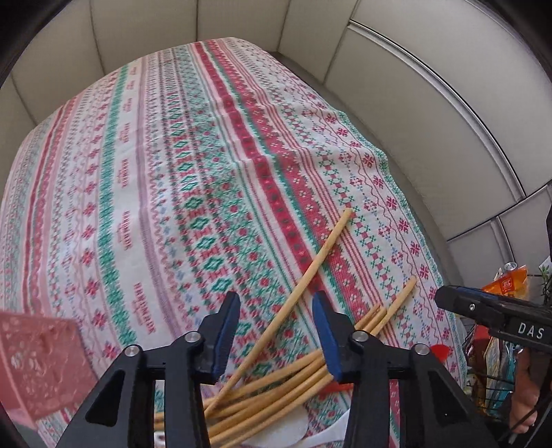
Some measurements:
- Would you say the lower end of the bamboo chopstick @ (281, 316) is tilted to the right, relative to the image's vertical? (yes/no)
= No
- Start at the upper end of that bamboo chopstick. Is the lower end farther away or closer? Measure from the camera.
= Closer
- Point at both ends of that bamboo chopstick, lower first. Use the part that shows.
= (203, 415) and (350, 208)
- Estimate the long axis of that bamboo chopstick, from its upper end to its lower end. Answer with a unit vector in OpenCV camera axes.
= x=-0.57, y=0.71, z=-0.42
